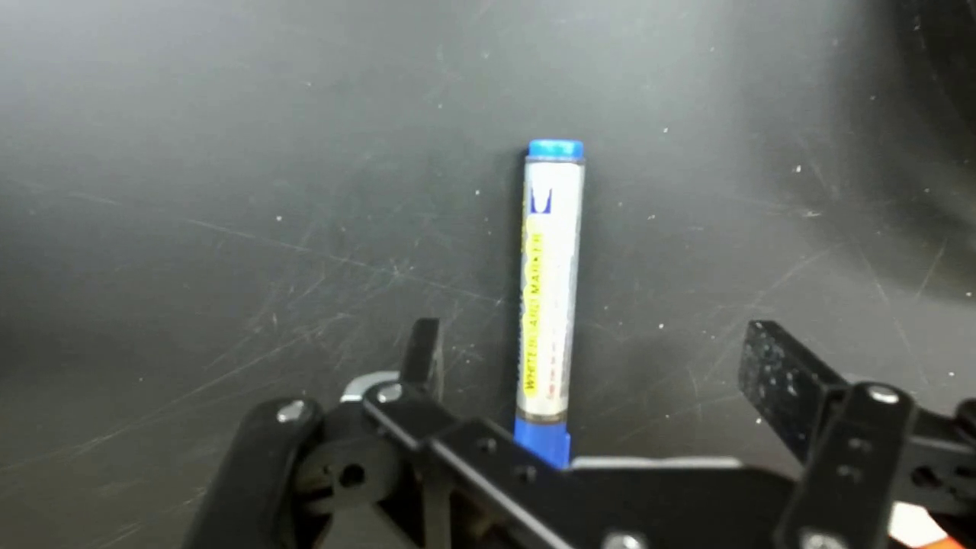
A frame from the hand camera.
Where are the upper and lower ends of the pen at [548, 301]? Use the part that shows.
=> [556, 139] and [539, 466]
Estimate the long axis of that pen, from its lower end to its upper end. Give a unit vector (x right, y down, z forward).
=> x=0.02, y=-0.95, z=-0.30
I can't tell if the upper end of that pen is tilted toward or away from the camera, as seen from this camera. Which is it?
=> toward
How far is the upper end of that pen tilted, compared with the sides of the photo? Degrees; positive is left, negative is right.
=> -3
